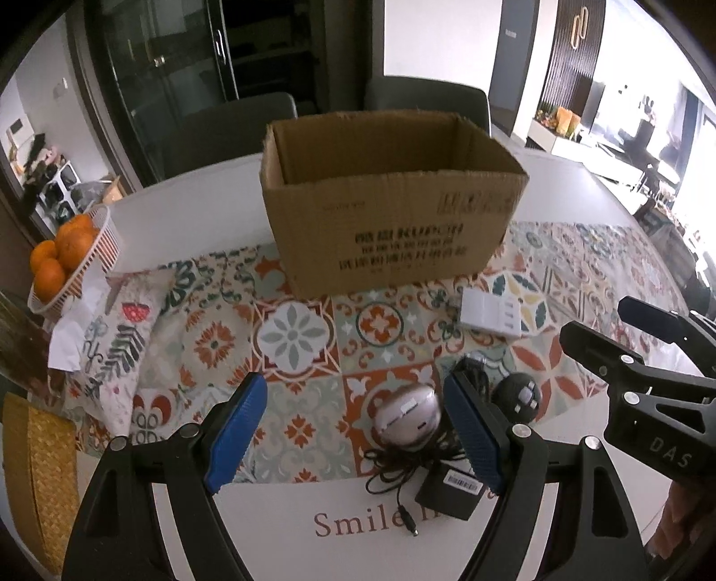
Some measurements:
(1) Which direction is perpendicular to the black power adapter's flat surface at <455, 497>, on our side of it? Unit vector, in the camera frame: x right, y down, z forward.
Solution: [0.06, -0.42, -0.91]
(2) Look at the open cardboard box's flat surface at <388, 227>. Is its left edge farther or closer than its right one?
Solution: closer
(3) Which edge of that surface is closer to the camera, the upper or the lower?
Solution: the upper edge
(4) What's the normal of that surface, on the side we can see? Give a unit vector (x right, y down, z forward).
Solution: [0.17, 0.83, -0.53]
